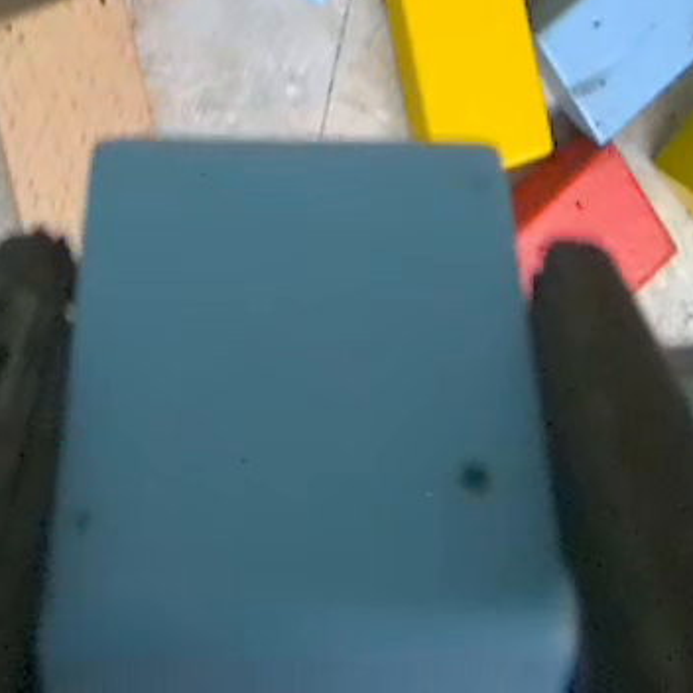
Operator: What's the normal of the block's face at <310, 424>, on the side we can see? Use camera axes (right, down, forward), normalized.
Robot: (0.10, -0.39, -0.91)
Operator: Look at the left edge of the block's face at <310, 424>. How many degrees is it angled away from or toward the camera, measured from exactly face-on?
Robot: 5 degrees toward
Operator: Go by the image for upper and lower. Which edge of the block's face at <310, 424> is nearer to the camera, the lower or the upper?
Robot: Lower
